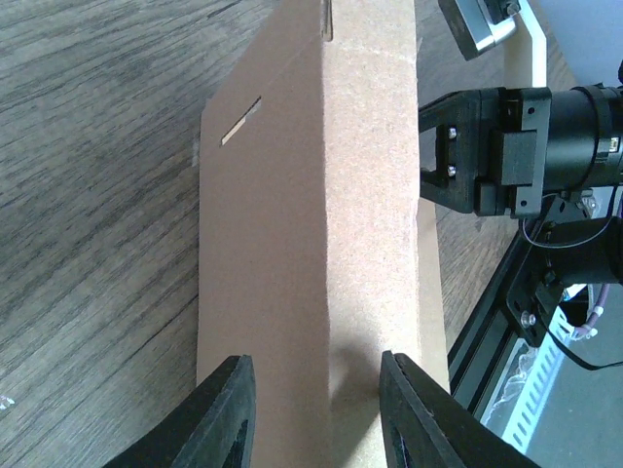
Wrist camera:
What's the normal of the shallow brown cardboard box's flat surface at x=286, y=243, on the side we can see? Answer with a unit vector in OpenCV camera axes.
x=-0.87, y=-0.05, z=-0.49

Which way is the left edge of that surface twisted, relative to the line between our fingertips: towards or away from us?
Away.

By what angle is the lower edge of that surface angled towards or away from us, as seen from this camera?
5 degrees towards.

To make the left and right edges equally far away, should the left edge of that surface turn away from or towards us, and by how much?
Turn it 64 degrees towards us.

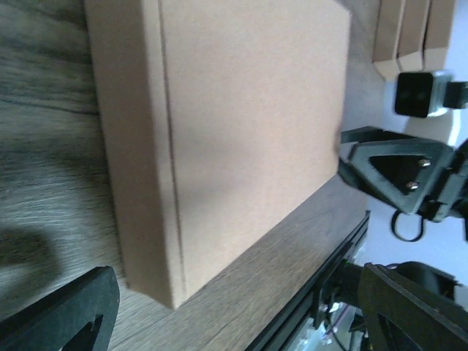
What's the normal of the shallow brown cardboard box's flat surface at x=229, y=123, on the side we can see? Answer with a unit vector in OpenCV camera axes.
x=0.81, y=0.16, z=-0.56

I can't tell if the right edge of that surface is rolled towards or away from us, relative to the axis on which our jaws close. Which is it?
Away.

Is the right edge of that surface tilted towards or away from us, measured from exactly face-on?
Away.

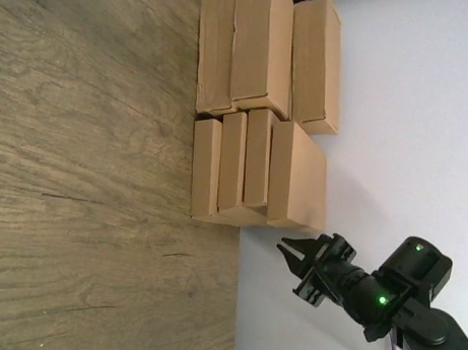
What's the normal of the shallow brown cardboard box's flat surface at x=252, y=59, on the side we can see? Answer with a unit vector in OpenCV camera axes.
x=-0.36, y=-0.20, z=-0.91

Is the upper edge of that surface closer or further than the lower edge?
Further.

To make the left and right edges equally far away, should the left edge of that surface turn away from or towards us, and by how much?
Turn it 21 degrees towards us.

